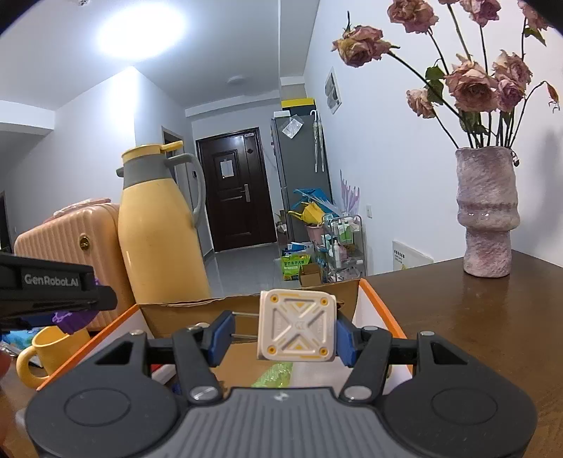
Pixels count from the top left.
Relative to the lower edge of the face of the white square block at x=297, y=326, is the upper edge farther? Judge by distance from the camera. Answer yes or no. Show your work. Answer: Normal (right, down, forward): x=0.04, y=-0.51, z=-0.86
Result: yes
